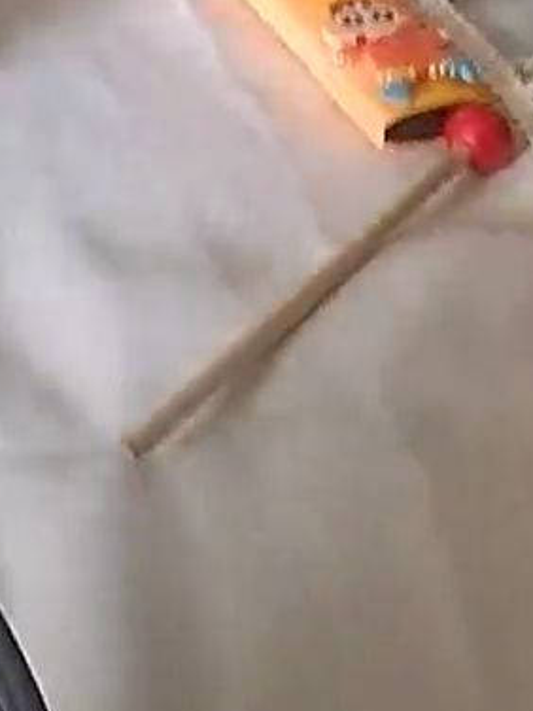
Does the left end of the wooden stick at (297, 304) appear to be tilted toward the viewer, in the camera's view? yes
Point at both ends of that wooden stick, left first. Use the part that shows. (129, 452) and (464, 158)
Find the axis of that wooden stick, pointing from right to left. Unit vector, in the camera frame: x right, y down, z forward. x=-0.63, y=0.56, z=-0.53
